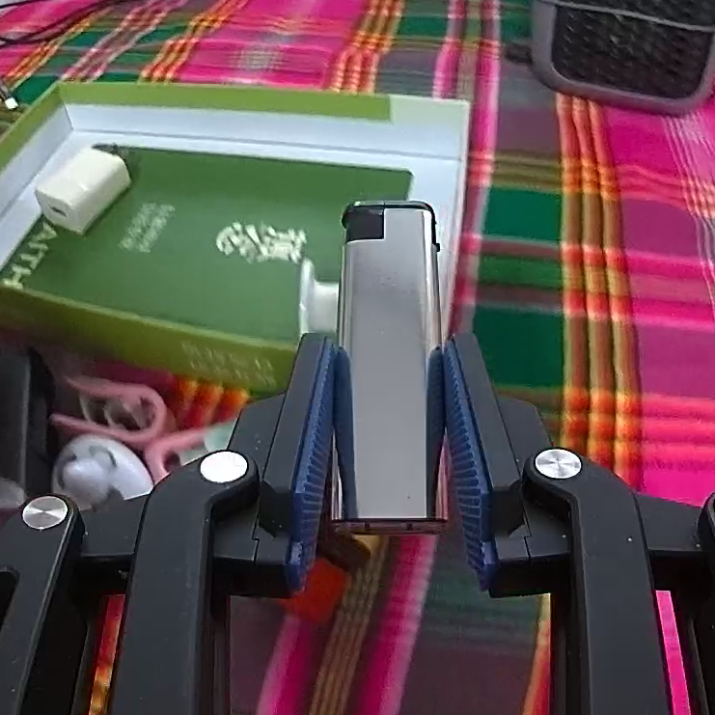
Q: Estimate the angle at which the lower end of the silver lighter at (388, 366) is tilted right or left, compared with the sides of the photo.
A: 0°
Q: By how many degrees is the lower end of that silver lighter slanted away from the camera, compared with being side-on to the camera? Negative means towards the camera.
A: -21
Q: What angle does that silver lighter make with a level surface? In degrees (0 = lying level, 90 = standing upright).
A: 12°
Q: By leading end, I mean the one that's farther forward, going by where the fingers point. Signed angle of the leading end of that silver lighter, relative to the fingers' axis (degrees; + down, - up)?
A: -40
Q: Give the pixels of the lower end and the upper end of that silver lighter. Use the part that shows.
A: (389, 532) and (387, 200)
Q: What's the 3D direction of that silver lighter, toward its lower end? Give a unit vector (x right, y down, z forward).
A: (-0.02, 0.94, -0.35)
